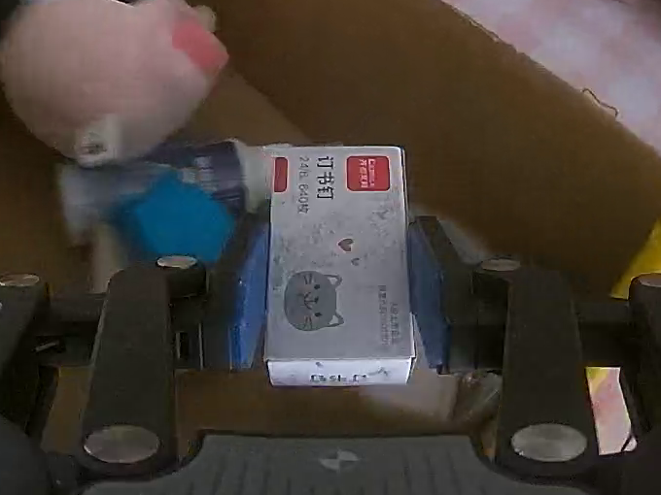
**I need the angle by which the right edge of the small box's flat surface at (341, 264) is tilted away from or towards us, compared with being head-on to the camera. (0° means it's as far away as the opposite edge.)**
Away by 1 deg

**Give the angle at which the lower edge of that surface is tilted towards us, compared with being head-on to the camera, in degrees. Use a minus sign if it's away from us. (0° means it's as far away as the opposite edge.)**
23

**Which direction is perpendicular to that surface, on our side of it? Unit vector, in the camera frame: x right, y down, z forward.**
(0.01, -0.42, -0.91)

